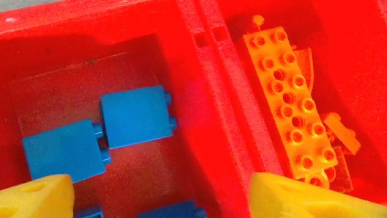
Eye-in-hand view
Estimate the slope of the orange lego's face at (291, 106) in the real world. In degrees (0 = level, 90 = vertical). 4 degrees.
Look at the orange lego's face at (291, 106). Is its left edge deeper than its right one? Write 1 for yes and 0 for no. 0
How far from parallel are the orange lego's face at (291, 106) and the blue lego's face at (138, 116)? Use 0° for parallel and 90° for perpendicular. 5 degrees.
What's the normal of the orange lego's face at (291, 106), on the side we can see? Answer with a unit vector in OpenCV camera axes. x=0.26, y=-0.17, z=-0.95
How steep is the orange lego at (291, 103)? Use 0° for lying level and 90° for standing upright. 3 degrees.
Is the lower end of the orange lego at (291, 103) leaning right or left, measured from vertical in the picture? Right.
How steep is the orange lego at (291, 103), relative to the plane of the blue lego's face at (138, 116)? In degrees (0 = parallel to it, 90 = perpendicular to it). 5 degrees.
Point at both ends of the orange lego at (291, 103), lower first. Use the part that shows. (323, 187) and (262, 27)
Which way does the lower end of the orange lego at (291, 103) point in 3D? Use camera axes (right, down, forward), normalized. x=0.29, y=0.95, z=-0.10
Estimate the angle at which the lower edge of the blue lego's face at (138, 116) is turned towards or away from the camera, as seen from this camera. Towards by 4 degrees.
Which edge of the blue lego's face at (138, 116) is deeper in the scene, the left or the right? Right.
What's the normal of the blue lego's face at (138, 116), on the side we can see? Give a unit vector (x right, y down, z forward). x=0.32, y=-0.10, z=-0.94
